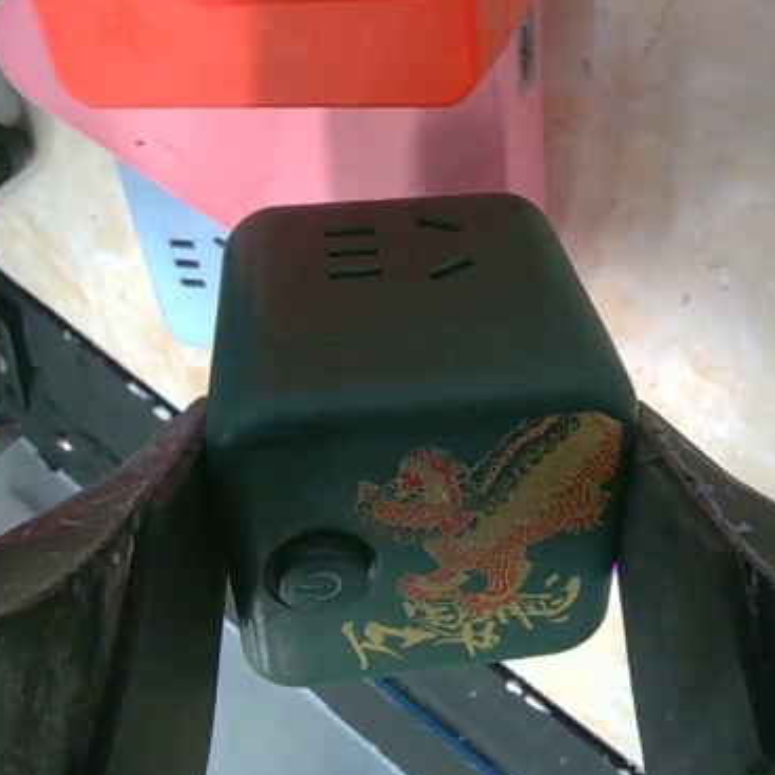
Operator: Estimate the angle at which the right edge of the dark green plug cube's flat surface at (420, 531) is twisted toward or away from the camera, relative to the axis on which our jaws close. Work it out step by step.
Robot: Normal (right, down, forward): (0.09, 0.57, -0.82)
Line between the fingertips: (1.00, 0.01, -0.07)
Result: 9° away.
